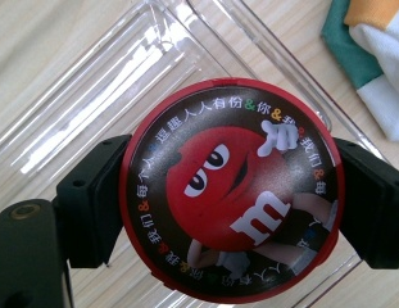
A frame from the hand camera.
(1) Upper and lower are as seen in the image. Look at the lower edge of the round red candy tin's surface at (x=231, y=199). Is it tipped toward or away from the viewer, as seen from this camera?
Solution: away from the viewer
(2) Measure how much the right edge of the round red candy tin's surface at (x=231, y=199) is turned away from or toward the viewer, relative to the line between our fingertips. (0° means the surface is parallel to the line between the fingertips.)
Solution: 2° toward the viewer
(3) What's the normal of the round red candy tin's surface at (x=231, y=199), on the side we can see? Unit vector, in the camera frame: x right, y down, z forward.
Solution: [-0.05, 0.09, -0.99]
